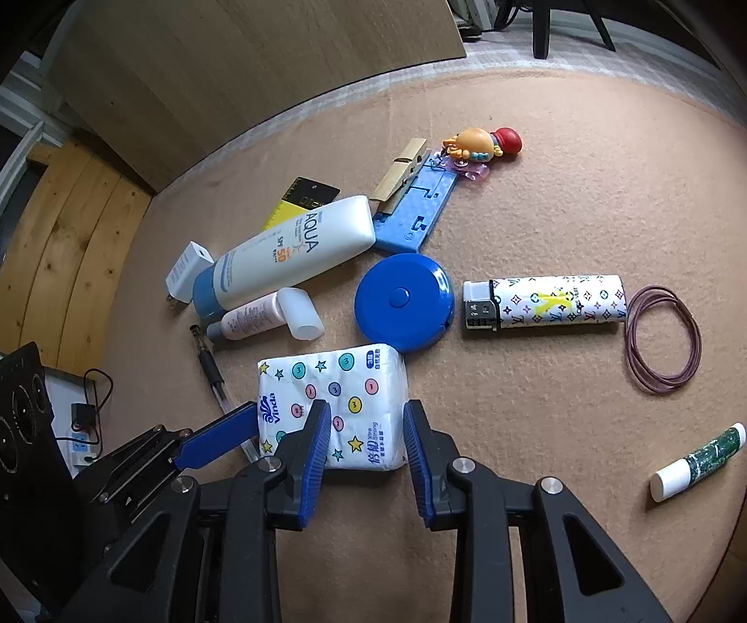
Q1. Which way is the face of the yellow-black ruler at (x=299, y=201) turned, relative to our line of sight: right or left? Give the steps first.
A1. Normal (right, down, forward): [-0.35, -0.25, -0.90]
Result: Left.

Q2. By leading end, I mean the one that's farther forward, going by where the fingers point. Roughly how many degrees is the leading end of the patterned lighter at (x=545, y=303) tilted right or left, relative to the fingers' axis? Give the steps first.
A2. Ends: left (x=461, y=307); right (x=627, y=299)
Axis, right to left (right, down, forward): [-0.92, 0.07, 0.40]
Fingers: [-0.03, -0.19, 0.98]
Result: Left by 66°.

